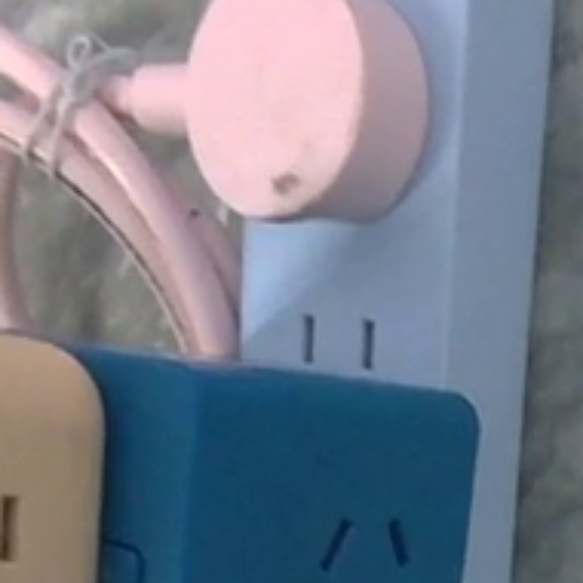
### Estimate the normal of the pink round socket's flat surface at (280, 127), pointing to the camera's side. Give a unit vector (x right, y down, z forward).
[-0.66, -0.08, -0.75]

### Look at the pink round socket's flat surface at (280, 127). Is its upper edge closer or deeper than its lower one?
Deeper

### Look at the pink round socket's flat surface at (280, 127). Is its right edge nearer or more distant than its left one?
Nearer

